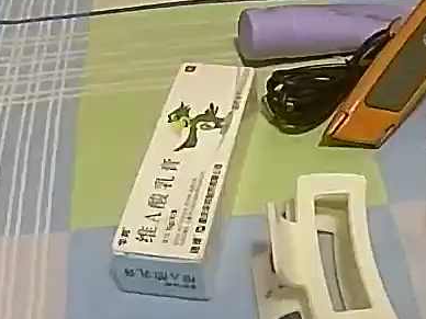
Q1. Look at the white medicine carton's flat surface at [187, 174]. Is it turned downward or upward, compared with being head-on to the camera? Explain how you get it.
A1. Normal (right, down, forward): (-0.04, -0.72, -0.70)
Result: up

